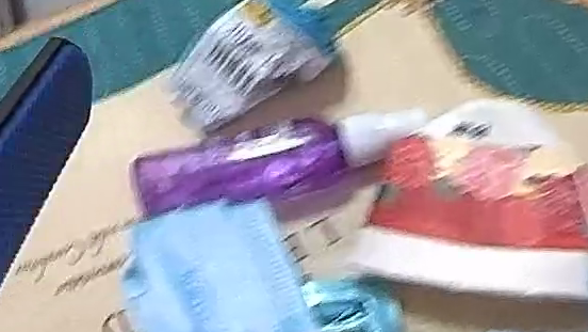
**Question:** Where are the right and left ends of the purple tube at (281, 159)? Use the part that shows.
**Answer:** (426, 120) and (134, 188)

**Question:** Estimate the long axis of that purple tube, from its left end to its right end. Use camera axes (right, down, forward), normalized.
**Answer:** (0.97, -0.25, 0.07)

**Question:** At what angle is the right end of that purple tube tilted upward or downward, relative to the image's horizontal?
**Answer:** 13° up

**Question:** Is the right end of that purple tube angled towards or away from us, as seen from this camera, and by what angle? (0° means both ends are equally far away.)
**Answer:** 3° away

